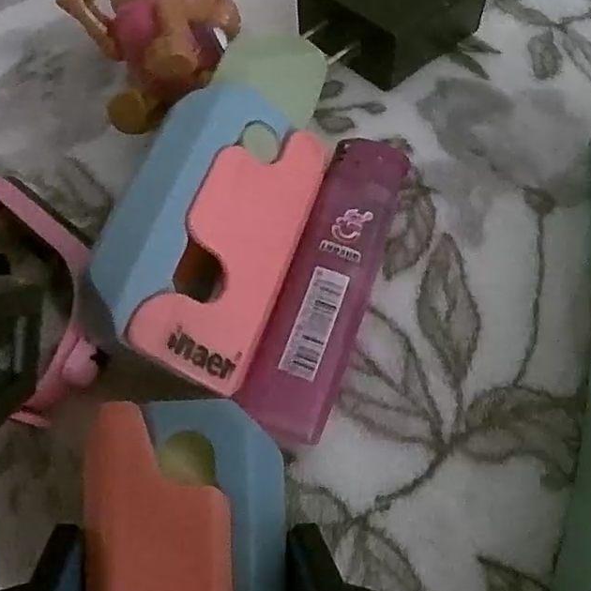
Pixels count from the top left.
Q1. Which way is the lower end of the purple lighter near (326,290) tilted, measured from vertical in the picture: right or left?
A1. left

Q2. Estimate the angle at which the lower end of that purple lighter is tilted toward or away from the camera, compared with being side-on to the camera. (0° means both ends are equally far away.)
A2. 25° toward

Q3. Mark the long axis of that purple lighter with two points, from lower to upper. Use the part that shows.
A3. (276,440) and (372,139)

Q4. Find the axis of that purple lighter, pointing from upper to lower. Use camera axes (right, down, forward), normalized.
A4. (-0.31, 0.88, -0.37)

